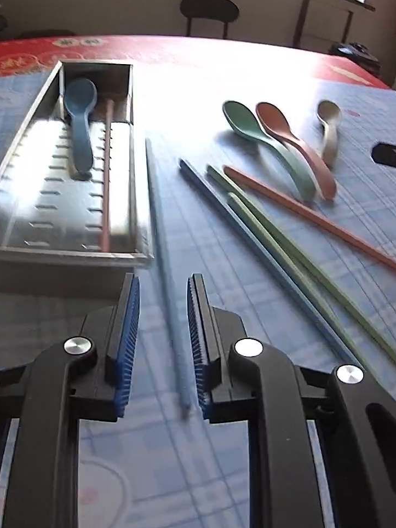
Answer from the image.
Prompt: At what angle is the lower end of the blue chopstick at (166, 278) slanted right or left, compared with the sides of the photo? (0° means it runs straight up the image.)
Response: 9° right

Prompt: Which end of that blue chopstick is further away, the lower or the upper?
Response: the upper end

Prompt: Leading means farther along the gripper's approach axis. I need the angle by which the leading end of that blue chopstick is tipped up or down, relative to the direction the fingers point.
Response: 25° up

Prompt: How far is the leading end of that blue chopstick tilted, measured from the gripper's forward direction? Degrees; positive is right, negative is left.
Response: -7

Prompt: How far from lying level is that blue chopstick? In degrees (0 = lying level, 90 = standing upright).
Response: 0°

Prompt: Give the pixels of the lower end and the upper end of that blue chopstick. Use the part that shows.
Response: (187, 416) and (146, 138)

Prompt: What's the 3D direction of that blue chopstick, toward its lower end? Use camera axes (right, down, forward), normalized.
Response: [0.18, 0.78, -0.59]

